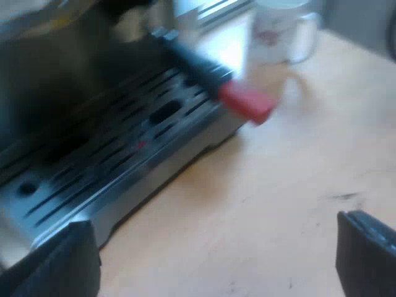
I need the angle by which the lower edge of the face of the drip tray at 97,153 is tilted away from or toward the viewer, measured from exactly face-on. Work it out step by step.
Normal (right, down, forward): [0.05, -0.68, -0.73]
Result: 43 degrees toward

